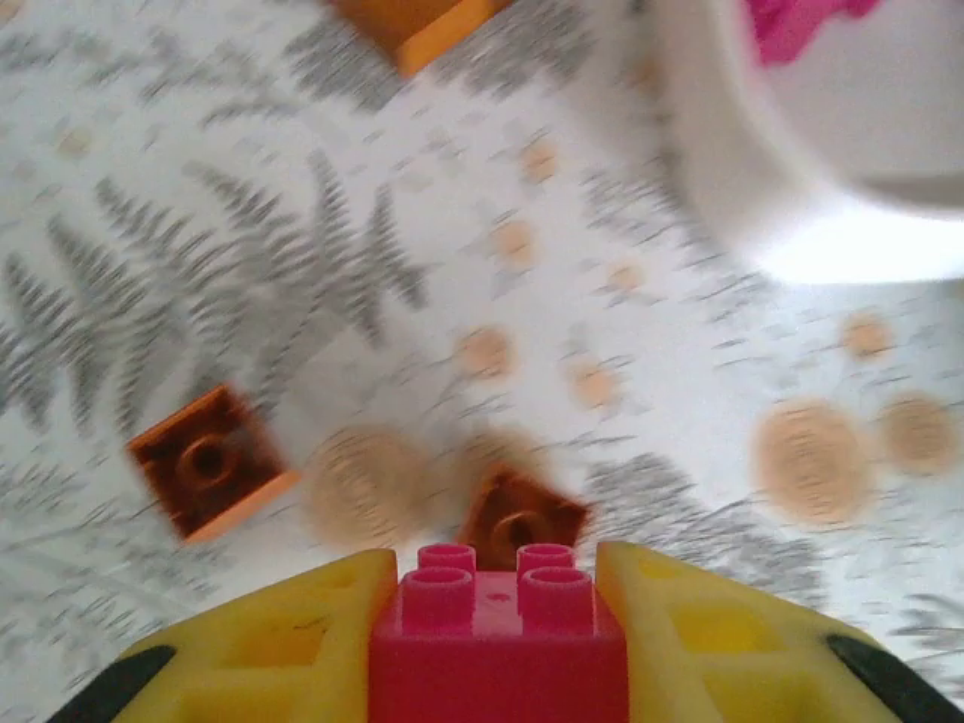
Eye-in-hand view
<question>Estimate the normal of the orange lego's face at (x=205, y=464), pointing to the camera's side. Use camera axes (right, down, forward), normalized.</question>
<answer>[0.10, -0.31, -0.94]</answer>
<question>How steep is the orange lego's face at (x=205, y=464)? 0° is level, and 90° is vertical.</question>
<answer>3°.</answer>
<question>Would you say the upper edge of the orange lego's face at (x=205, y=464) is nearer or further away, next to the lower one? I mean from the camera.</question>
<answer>Further away.</answer>
